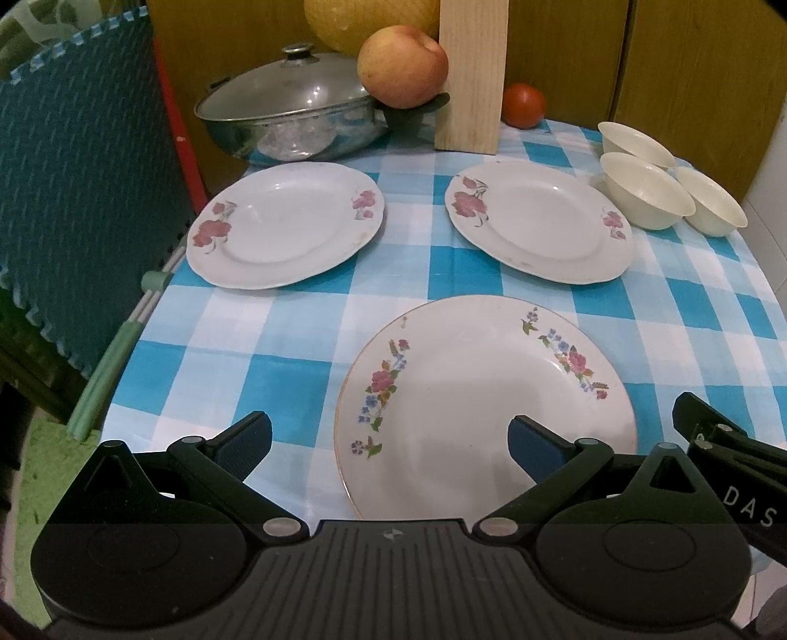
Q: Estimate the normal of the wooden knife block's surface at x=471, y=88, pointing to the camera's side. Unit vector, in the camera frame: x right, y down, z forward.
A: (-0.09, 0.64, -0.76)
